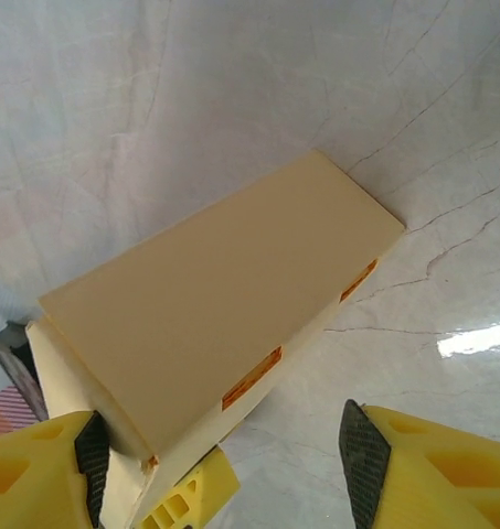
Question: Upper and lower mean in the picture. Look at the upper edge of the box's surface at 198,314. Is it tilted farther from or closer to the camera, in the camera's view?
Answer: Farther

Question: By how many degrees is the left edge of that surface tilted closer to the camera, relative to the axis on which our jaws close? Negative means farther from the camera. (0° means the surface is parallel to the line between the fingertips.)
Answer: 13

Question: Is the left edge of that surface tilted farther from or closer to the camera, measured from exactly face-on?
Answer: Closer

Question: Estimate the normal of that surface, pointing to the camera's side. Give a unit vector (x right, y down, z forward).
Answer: [0.26, -0.55, -0.79]

